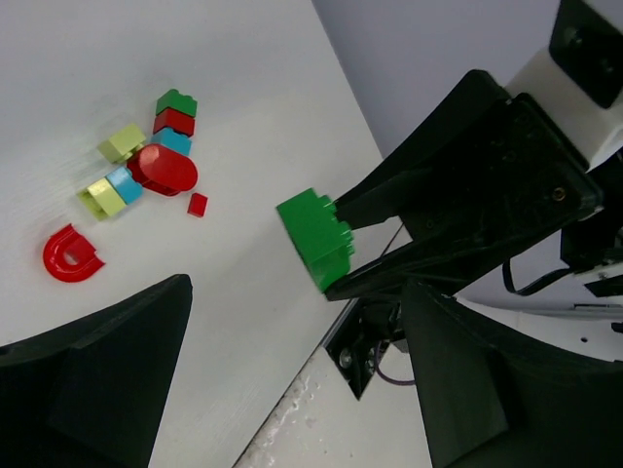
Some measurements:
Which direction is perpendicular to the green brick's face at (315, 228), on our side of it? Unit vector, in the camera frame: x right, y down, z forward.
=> (-0.05, -0.42, -0.91)
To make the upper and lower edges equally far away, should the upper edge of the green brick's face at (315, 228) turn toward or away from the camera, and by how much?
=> turn it toward the camera by 25 degrees
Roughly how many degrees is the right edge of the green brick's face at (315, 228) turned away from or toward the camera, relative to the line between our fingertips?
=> toward by 3 degrees
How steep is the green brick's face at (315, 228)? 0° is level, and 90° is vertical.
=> 50 degrees
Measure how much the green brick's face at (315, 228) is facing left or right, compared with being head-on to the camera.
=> left by 2 degrees
